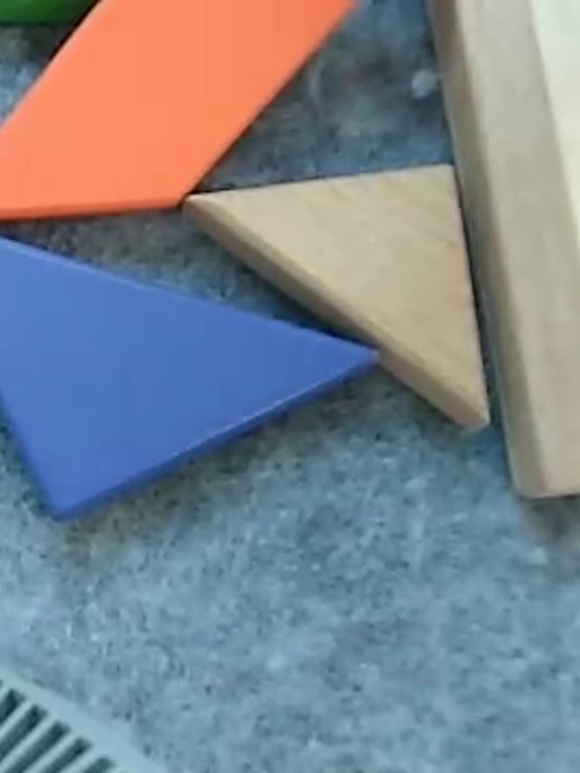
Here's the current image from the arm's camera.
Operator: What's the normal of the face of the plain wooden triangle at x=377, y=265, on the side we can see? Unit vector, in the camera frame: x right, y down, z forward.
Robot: [0.18, -0.22, -0.96]
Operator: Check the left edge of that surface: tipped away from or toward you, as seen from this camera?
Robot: Toward.
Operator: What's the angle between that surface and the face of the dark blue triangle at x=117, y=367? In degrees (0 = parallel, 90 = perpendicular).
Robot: 1°.
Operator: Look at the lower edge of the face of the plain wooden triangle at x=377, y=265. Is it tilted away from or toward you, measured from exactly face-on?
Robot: Toward.
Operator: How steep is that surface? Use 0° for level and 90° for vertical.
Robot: 0°.
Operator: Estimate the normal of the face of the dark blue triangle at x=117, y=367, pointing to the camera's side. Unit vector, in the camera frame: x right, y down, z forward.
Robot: [0.19, -0.22, -0.96]
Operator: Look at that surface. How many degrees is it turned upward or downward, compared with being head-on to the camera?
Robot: Up by 14°.
